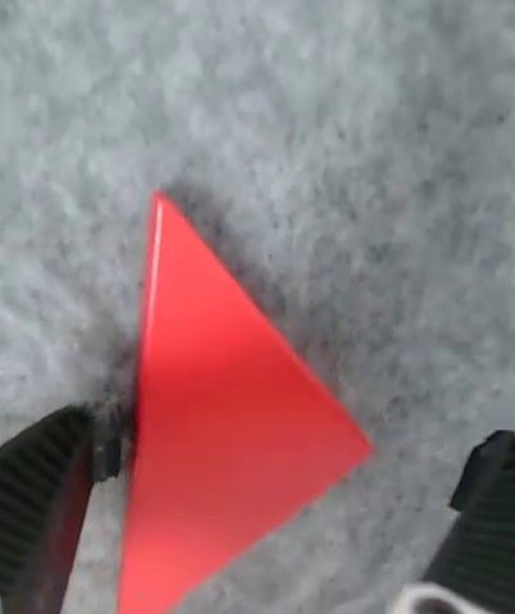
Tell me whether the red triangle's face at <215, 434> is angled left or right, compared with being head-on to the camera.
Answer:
right
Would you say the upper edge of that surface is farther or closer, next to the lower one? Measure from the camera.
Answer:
closer
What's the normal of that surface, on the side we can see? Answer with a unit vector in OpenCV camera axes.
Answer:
[0.23, 0.37, -0.90]
